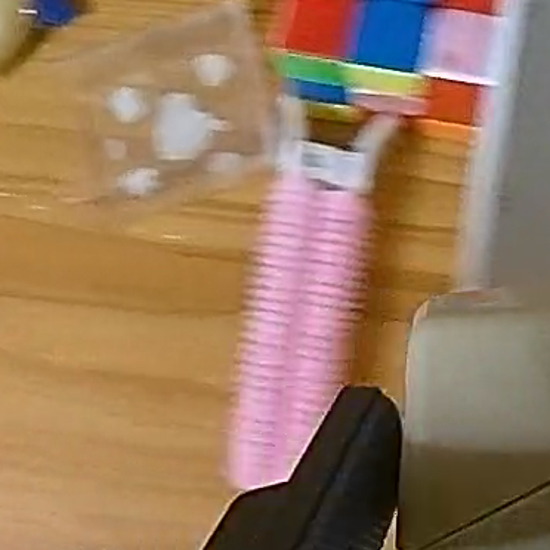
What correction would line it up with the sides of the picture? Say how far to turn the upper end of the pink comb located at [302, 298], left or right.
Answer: turn it 10° left
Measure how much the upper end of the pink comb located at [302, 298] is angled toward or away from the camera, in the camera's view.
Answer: 0°
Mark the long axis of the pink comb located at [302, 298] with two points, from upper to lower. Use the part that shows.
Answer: [342, 104] and [271, 493]
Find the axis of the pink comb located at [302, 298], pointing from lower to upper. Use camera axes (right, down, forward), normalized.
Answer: x=0.20, y=-0.98, z=0.01
